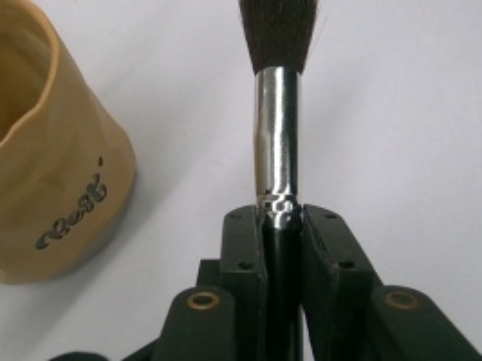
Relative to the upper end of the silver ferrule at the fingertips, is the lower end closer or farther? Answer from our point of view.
closer
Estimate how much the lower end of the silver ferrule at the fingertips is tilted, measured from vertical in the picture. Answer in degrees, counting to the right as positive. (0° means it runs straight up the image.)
0
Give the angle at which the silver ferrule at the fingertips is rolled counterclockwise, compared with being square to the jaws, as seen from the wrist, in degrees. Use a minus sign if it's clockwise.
-1
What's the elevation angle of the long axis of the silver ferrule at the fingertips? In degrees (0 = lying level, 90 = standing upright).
10 degrees
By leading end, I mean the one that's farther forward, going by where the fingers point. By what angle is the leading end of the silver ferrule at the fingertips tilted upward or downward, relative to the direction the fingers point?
upward by 65 degrees
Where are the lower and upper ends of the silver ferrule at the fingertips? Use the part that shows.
(277, 228) and (276, 67)
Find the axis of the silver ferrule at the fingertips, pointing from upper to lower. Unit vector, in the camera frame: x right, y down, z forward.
[-0.01, 0.98, -0.22]
